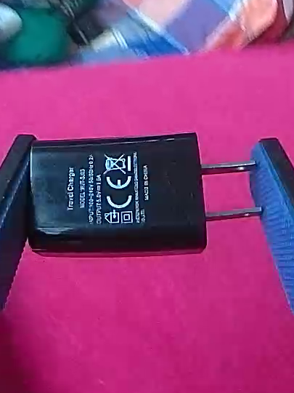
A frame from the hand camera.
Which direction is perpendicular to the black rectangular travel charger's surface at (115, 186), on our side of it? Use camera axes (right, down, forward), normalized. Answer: [-0.02, -0.24, -0.97]
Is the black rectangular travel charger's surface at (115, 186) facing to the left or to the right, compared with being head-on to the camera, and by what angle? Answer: 5° left
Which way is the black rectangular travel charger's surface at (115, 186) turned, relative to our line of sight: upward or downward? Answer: up
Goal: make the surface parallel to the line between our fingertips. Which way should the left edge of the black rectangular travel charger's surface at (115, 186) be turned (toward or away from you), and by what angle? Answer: turn it 3° toward me
